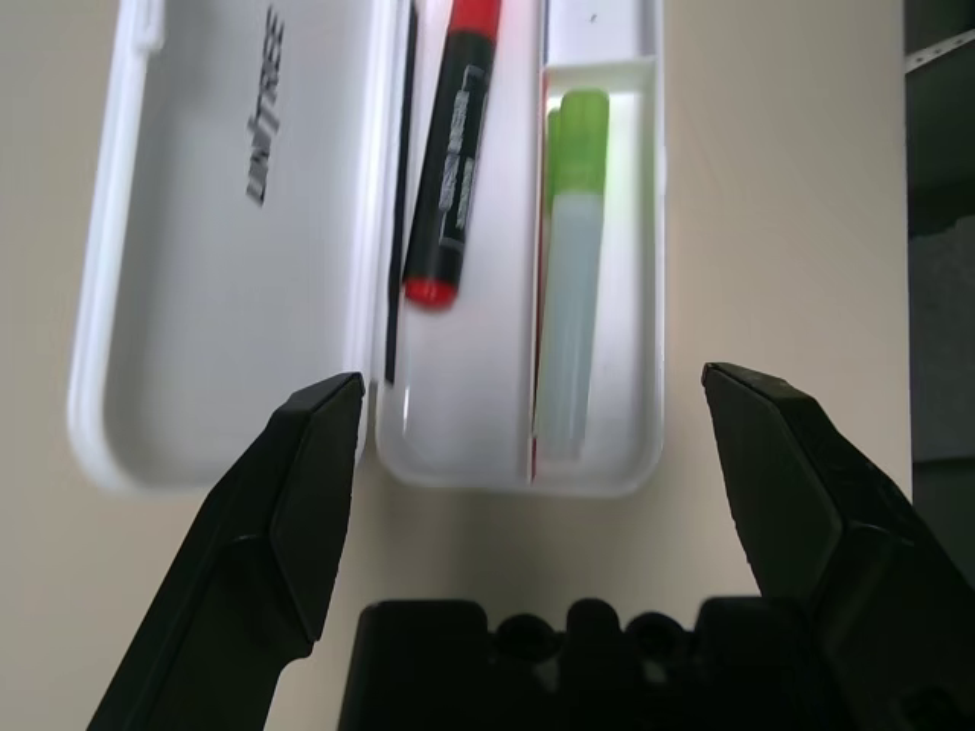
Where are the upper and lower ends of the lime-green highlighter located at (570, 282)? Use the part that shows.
(586, 90) and (556, 460)

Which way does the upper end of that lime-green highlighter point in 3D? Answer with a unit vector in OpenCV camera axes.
(0.08, -1.00, 0.01)

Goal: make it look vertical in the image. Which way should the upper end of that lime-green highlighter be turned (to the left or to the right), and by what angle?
turn it 5° left

